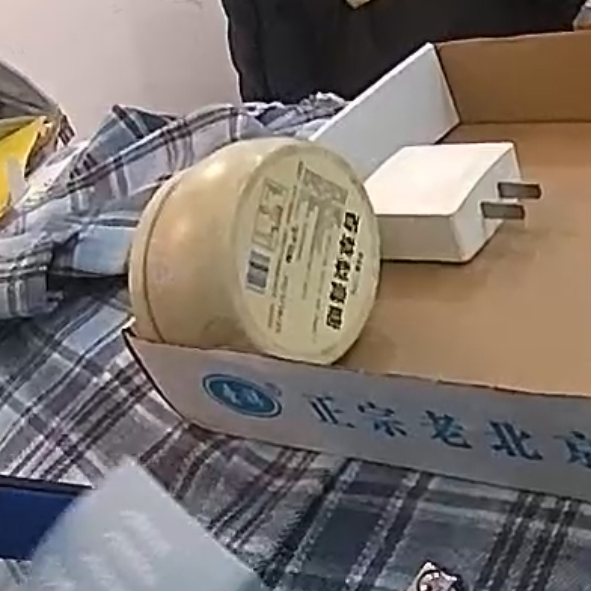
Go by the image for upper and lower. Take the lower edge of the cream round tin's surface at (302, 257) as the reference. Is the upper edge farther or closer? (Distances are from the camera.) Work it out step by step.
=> Normal (right, down, forward): [0.69, -0.09, -0.72]
Result: farther
